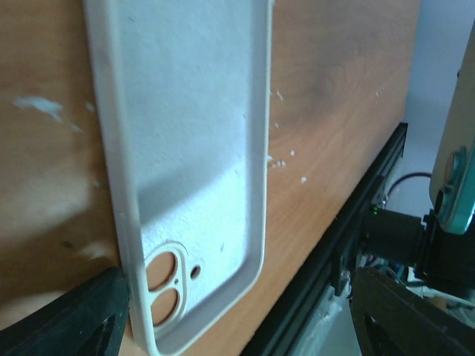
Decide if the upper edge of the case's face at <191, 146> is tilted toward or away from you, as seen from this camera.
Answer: toward me
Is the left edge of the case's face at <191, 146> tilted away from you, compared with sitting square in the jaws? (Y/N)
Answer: N
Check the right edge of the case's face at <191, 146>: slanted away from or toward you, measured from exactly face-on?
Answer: away from me
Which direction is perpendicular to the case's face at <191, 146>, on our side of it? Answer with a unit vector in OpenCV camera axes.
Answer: x=0.80, y=0.19, z=-0.56
